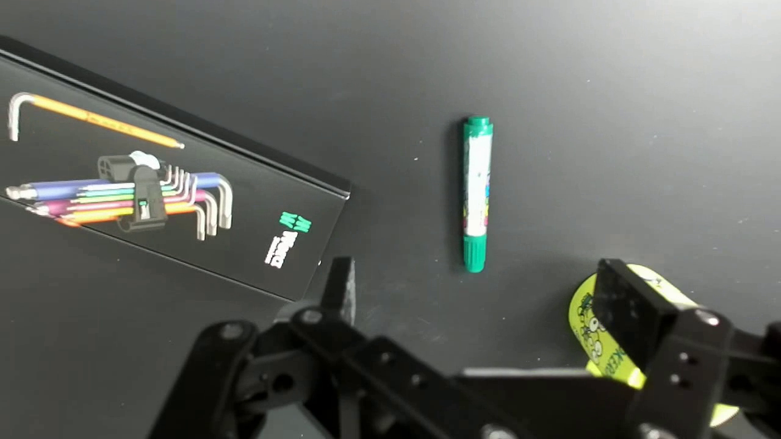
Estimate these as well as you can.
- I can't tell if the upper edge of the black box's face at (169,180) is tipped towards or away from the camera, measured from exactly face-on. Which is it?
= Towards
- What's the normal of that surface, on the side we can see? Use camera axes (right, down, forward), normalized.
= (0.04, 0.36, -0.93)
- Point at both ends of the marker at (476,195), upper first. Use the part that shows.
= (479,116) and (472,272)
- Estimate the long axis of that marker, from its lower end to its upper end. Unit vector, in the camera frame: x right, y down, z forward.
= (-0.04, -0.92, -0.40)
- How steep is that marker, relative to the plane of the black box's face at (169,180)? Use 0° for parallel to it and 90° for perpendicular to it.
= 2°
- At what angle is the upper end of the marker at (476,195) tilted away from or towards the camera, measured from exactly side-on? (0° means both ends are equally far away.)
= 21° towards
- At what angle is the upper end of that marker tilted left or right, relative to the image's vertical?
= 2° right
